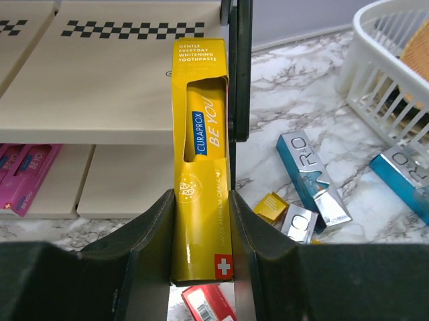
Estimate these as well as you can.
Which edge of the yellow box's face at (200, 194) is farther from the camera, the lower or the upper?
upper
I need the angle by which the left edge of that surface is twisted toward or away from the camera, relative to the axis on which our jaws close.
2 degrees toward
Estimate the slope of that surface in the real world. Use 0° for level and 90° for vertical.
7 degrees
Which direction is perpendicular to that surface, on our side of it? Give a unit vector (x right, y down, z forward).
x=0.02, y=-0.44, z=-0.90
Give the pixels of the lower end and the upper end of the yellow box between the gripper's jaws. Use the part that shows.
(201, 282) and (200, 38)
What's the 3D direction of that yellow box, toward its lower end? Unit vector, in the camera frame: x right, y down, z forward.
x=0.03, y=0.89, z=-0.46
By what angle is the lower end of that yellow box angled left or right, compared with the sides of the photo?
0 degrees
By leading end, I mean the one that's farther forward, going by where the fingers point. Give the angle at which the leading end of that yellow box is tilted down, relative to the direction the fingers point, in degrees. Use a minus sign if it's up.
-13
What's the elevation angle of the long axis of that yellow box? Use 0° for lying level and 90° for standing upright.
5 degrees
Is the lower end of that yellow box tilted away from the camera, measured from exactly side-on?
no
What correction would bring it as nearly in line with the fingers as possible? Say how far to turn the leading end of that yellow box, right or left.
turn it 2 degrees right
